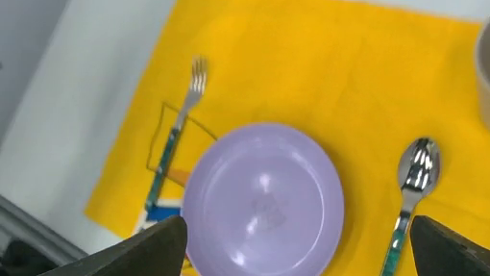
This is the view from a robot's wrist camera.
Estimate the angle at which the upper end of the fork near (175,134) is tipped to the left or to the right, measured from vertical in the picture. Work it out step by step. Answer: Ends: upper (207,59); lower (144,211)
Result: 22° right
